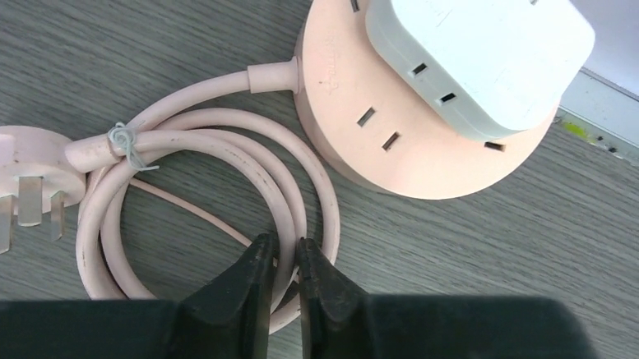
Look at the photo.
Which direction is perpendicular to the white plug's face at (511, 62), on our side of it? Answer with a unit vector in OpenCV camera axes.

(0.25, -0.03, -0.97)

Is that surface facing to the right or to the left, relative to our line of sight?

Right

